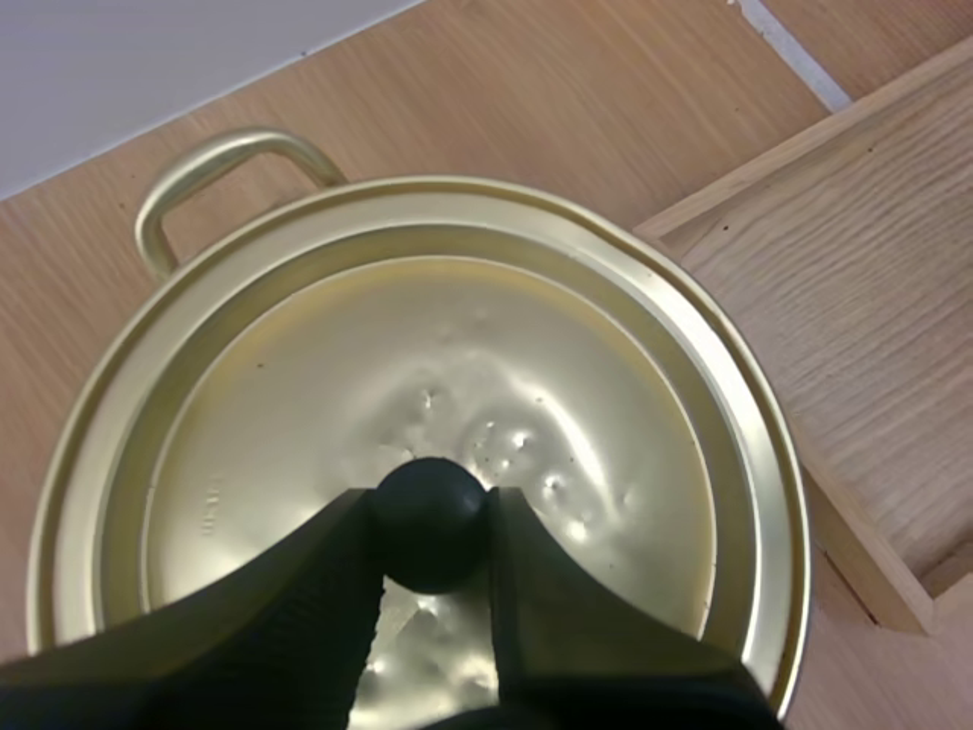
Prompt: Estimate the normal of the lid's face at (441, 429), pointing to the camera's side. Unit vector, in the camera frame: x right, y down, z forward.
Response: (-0.01, -0.20, -0.98)

